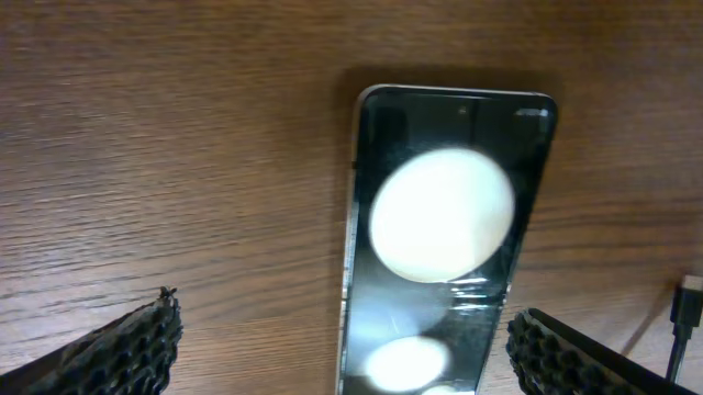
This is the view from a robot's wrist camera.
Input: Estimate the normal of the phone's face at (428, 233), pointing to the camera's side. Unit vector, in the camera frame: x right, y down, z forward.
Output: (0.12, 0.40, -0.91)
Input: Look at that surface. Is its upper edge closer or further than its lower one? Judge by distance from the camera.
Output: Closer.
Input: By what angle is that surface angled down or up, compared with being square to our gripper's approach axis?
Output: Up by 2 degrees.
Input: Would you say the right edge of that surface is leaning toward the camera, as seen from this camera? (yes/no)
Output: No.
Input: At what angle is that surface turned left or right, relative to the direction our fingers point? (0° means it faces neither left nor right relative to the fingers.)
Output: Right by 7 degrees.
